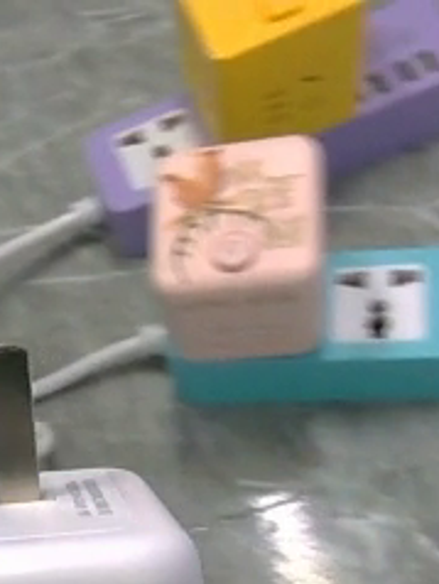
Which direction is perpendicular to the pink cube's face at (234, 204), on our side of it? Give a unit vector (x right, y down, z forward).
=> (-0.10, -0.46, -0.88)
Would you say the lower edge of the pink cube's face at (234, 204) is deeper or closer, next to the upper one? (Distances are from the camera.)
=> closer
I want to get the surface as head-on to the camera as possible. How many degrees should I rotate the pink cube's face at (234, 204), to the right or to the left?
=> turn it right by 6°
